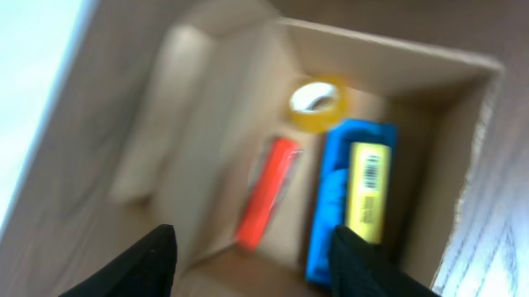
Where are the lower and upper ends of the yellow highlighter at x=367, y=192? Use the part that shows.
x=363, y=242 and x=372, y=143

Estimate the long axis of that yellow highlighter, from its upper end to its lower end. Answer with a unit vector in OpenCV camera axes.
(-0.15, 0.98, -0.13)

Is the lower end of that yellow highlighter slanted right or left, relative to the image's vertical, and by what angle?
left by 5°

